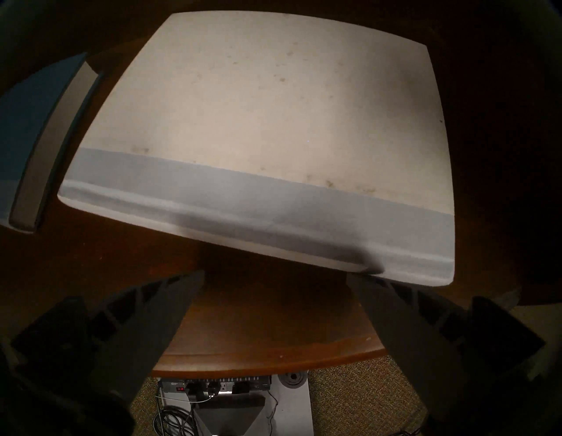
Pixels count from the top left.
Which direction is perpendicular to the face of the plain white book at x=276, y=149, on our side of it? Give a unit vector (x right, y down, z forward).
x=0.02, y=-0.27, z=-0.96
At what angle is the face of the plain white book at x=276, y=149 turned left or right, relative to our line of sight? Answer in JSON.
{"direction": "none", "degrees": 0}
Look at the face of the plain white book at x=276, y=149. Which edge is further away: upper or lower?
Upper
